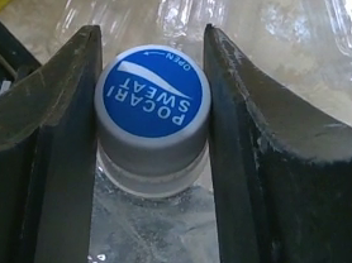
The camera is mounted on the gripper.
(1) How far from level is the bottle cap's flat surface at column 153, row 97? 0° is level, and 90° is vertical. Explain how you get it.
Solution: Normal (right, down, forward): x=0.08, y=-0.39, z=-0.92
Up: x=-0.45, y=0.18, z=-0.87
Result: 46 degrees.
